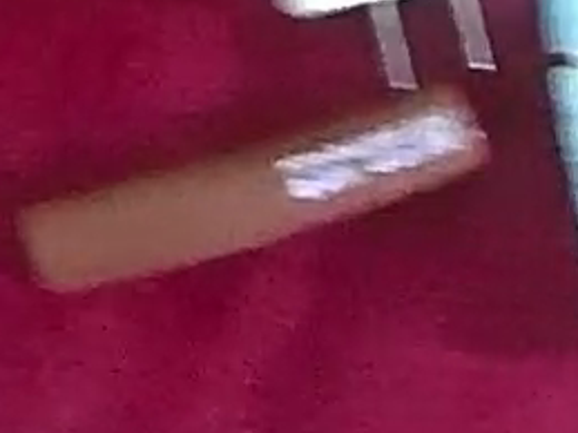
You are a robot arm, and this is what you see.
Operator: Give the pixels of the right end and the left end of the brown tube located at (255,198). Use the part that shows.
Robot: (478,122) and (28,257)
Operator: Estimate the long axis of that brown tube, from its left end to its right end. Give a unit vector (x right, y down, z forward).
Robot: x=0.94, y=-0.32, z=-0.06
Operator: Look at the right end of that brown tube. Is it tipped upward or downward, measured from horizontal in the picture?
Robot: upward
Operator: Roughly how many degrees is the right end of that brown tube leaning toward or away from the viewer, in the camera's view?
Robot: toward the viewer by 5°
